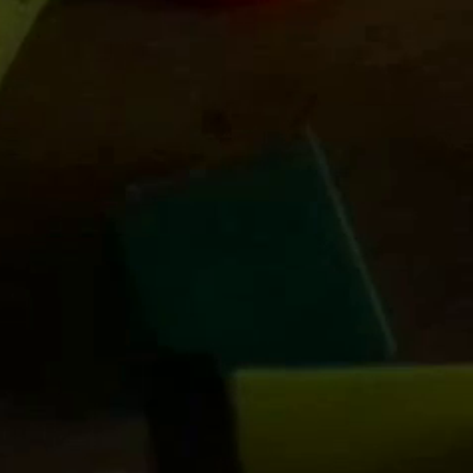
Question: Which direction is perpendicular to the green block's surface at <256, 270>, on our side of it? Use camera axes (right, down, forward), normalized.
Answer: [0.17, -0.06, -0.98]

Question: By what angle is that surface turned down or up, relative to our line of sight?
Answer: Up by 2 degrees

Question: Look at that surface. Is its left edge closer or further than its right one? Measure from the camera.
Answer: Closer

